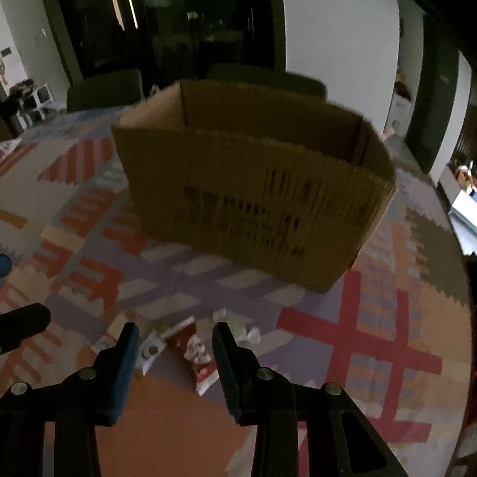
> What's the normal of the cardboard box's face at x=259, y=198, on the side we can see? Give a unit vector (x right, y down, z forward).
x=-0.33, y=0.73, z=-0.60
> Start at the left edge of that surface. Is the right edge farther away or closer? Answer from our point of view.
closer
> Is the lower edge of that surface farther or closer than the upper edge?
farther
